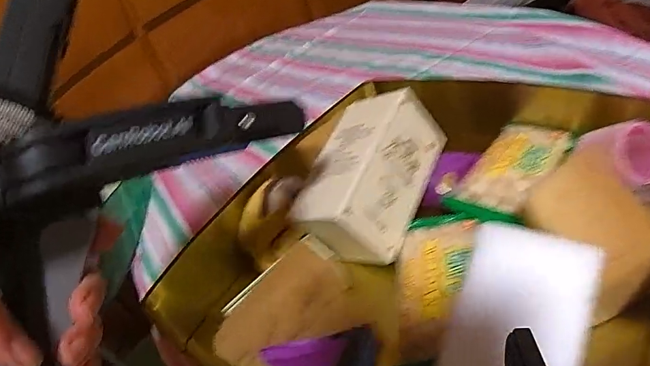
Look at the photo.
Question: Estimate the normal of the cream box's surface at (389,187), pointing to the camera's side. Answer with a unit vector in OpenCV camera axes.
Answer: [0.59, -0.06, -0.81]

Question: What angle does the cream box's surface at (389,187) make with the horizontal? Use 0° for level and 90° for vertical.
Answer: 75°

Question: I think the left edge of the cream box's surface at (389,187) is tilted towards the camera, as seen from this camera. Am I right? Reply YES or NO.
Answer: YES

